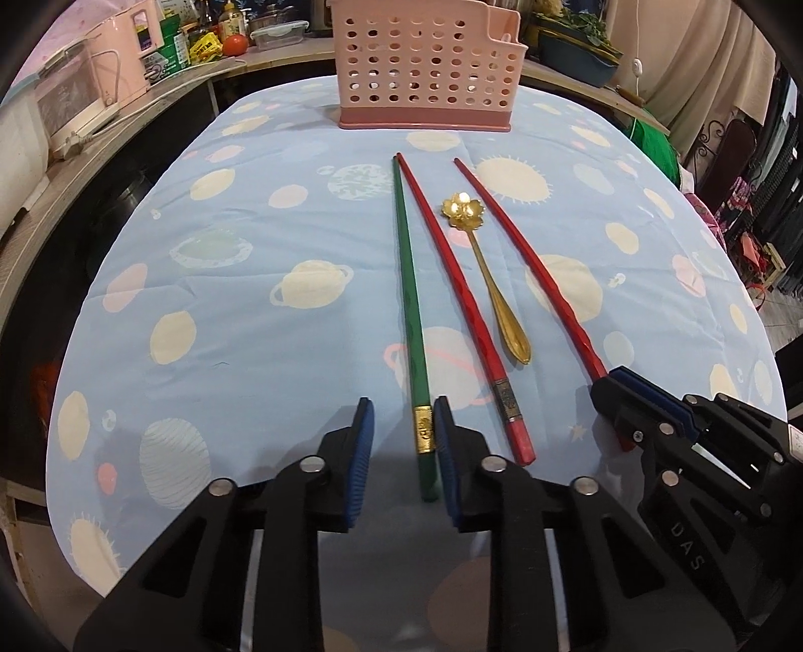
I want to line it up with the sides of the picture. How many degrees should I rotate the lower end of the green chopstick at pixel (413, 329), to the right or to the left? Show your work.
Ends: lower (430, 501); upper (394, 157)
Result: Turn it 6° left.

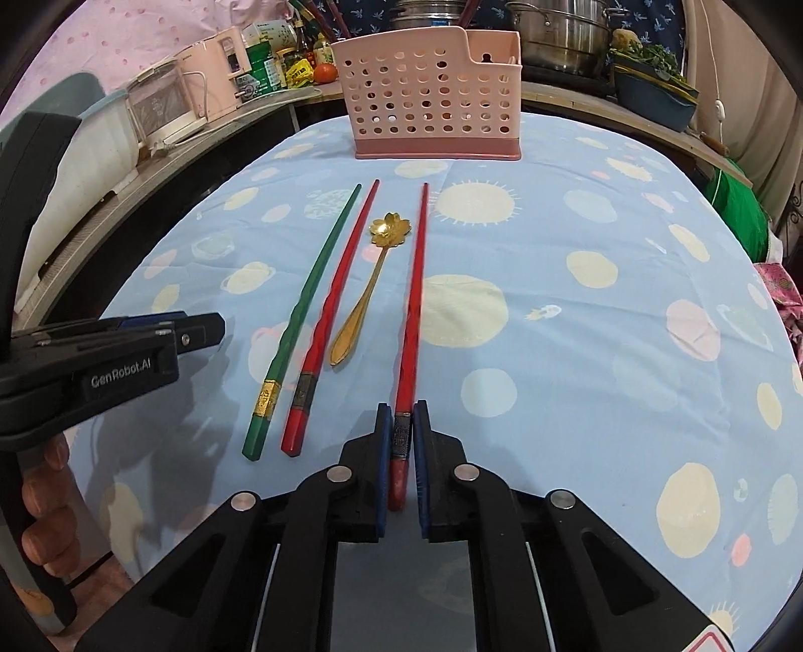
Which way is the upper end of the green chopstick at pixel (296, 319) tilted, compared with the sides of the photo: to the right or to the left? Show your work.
Ends: upper (360, 184); lower (249, 460)
Result: Right.

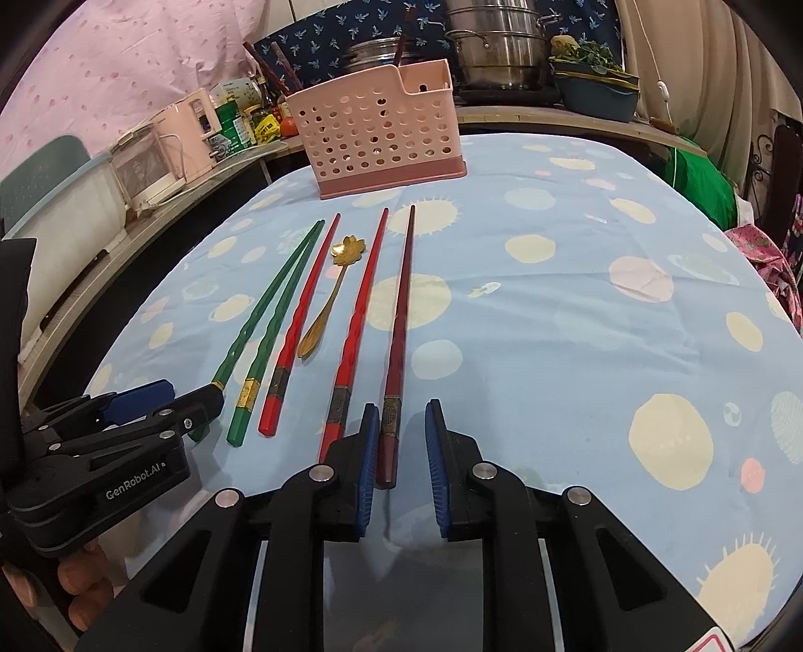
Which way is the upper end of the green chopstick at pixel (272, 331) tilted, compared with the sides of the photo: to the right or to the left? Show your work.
Ends: upper (323, 220); lower (233, 446)
Result: Right.

